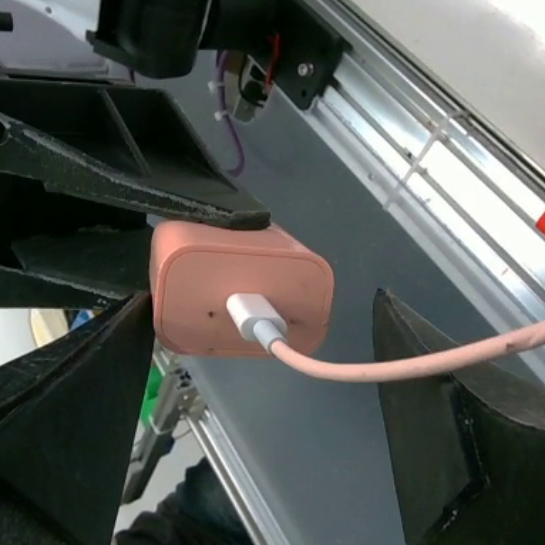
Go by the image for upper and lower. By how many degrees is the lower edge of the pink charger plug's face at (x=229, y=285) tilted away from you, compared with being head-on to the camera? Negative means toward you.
18
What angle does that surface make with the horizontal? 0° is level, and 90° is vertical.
62°
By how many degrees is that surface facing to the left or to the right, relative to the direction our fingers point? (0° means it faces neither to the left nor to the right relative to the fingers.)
To the right by 16°
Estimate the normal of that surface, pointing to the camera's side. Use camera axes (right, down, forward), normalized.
x=0.20, y=0.28, z=-0.94
